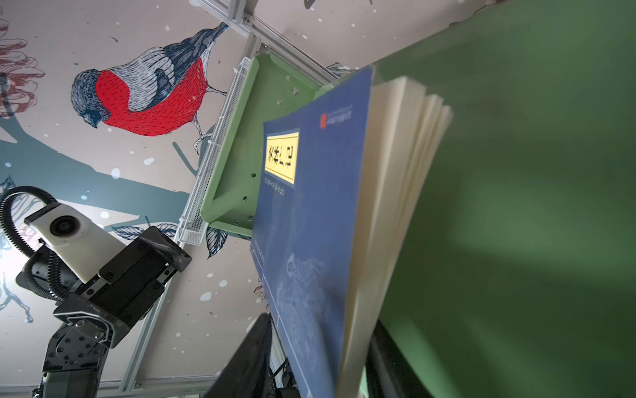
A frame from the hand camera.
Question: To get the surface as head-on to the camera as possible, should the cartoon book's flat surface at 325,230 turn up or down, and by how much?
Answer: turn it down by 5 degrees

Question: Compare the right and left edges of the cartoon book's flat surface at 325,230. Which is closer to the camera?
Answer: right

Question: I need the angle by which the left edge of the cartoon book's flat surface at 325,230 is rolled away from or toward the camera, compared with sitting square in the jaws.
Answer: away by 65 degrees

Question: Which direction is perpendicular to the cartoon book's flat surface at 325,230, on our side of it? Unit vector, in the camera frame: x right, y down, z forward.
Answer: [-0.90, -0.10, -0.43]

